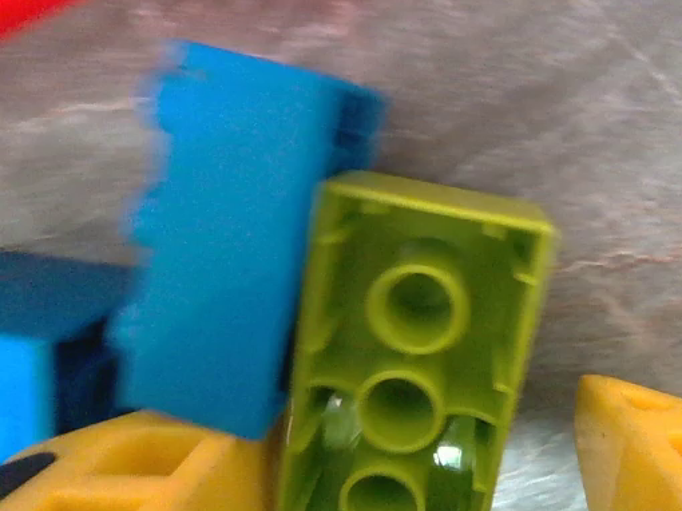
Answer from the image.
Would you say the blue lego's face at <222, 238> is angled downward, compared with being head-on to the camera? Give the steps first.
Normal (right, down, forward): [-0.19, 0.26, -0.95]
Result: Yes
